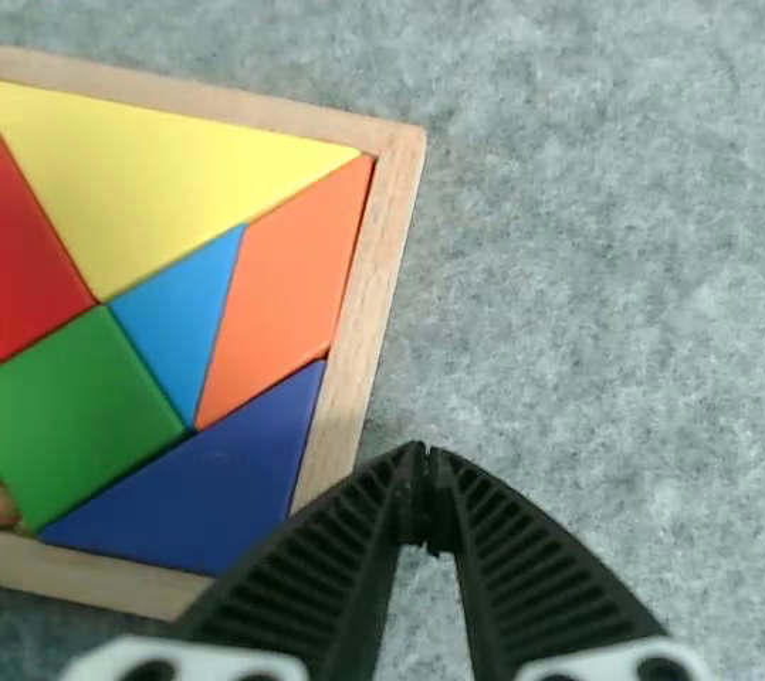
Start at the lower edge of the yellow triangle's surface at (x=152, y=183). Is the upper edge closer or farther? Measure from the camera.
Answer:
Farther.
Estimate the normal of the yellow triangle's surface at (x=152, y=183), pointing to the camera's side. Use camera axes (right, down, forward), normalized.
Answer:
(-0.06, -0.27, -0.96)
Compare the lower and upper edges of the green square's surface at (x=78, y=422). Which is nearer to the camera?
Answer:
The lower edge.
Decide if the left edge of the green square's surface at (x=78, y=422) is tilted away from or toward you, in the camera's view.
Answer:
Away.
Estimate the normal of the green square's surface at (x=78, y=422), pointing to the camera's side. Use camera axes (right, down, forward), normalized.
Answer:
(-0.08, -0.24, -0.97)
